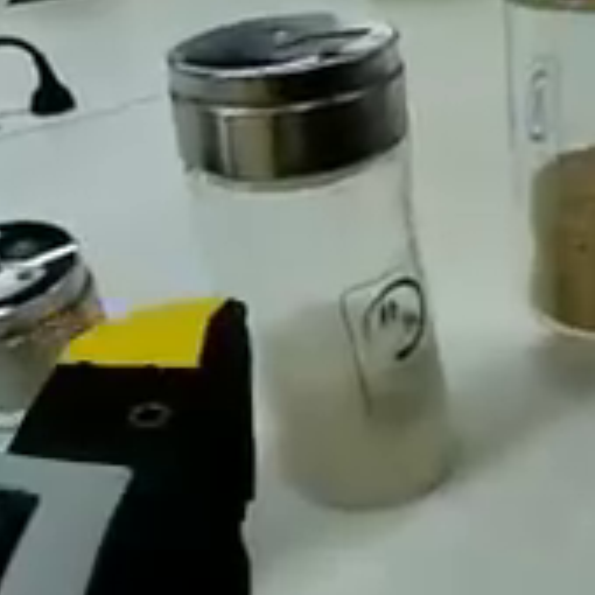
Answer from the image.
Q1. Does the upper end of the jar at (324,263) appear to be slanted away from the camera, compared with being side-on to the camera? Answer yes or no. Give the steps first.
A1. Ends: upper (280,16); lower (393,503)
Axis, lower to upper (right, down, forward): [-0.19, -0.84, -0.51]
Result: no

